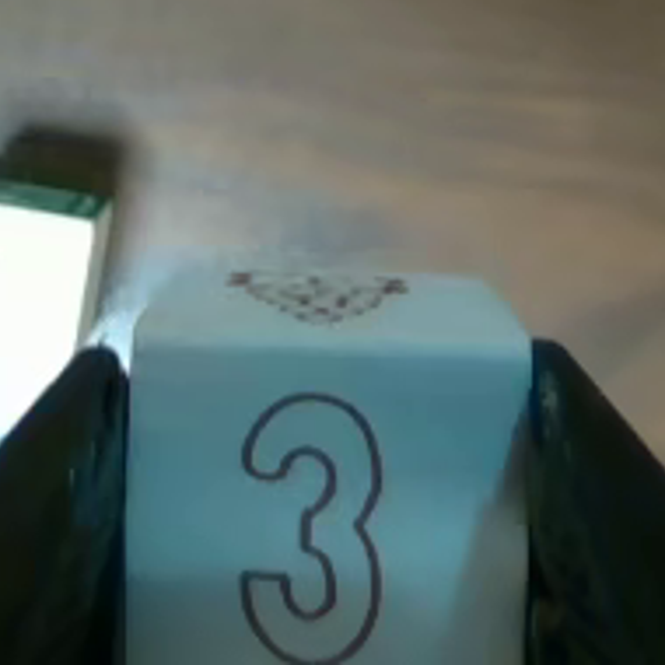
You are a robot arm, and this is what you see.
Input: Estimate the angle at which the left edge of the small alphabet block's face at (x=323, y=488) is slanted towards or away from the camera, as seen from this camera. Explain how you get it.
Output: Normal (right, down, forward): x=0.09, y=0.18, z=-0.98
Result: 5° towards the camera
